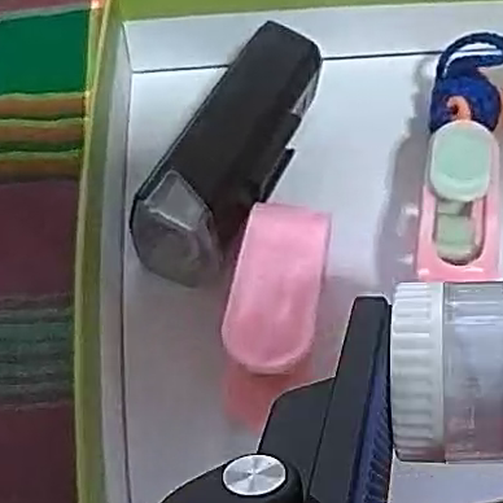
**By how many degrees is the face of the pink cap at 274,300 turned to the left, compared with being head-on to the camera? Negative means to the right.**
-2

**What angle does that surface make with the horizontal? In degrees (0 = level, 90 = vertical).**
6 deg

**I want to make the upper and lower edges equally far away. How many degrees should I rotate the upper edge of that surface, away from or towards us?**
turn it towards us by 35 deg

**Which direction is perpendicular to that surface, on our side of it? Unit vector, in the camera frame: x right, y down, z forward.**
x=0.01, y=-0.62, z=-0.79

